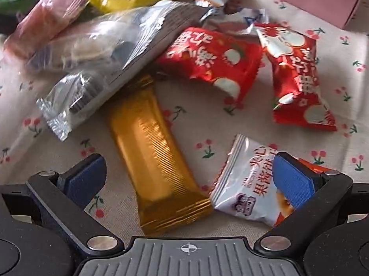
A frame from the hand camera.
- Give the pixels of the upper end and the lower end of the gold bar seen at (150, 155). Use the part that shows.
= (125, 81) and (178, 228)
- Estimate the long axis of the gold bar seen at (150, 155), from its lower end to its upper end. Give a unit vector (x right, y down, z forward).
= x=-0.36, y=-0.85, z=0.39
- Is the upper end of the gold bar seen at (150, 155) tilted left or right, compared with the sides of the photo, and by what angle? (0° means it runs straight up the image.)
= 20° left
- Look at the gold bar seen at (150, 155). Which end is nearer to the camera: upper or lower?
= Lower
